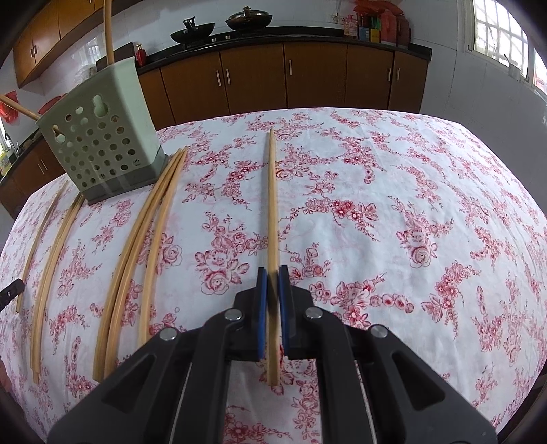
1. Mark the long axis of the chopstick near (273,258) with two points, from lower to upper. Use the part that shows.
(274,386) and (271,129)
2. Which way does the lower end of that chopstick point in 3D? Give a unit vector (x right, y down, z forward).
[0.01, 0.76, -0.65]
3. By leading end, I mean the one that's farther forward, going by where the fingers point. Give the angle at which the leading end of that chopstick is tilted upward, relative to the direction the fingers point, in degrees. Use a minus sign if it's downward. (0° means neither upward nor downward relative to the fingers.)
34
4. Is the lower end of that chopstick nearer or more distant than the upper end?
Nearer.
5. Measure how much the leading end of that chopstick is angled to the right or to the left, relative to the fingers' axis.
0°.
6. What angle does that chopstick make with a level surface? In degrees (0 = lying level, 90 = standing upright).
1°.
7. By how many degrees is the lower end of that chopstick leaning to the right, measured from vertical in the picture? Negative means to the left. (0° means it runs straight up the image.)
1
